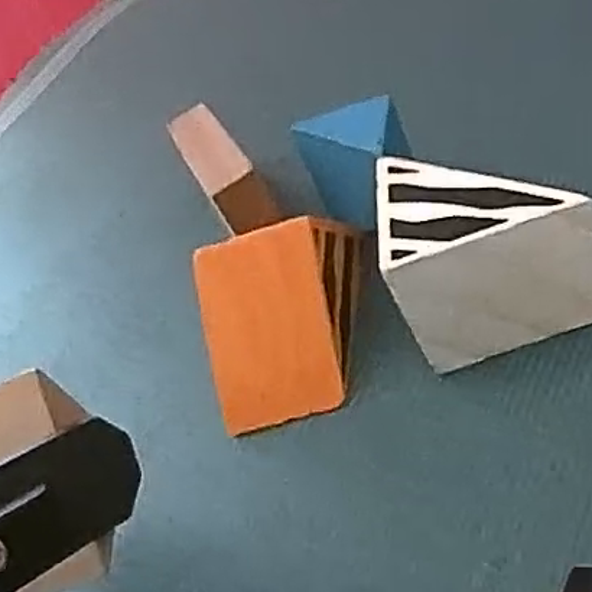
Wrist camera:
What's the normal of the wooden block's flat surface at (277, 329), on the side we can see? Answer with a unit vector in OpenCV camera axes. x=-0.40, y=0.00, z=-0.91
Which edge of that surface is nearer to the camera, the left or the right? the right edge
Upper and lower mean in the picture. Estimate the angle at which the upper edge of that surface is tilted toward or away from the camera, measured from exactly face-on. 2 degrees toward the camera
